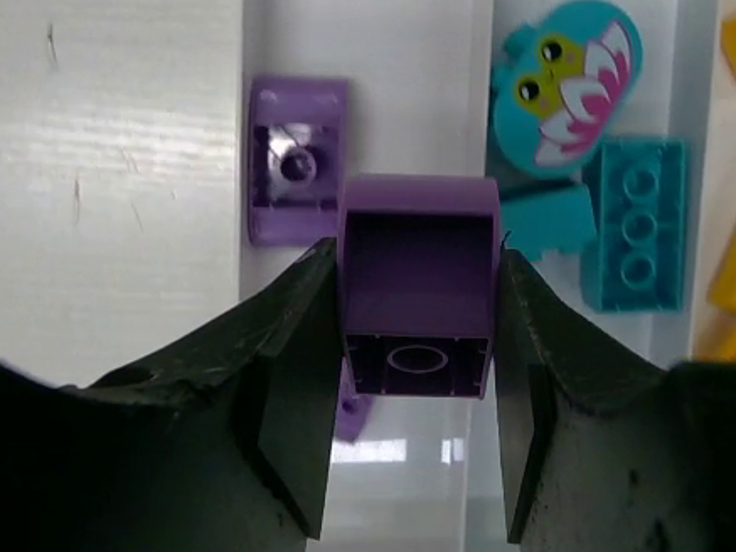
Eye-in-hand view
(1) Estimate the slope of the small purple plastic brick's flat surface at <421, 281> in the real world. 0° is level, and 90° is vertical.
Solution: 28°
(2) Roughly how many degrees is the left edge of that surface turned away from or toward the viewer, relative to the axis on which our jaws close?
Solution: 1° toward
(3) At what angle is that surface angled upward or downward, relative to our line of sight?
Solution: 13° up
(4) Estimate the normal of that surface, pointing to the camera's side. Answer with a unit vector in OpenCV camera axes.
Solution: (-0.10, -0.24, -0.97)
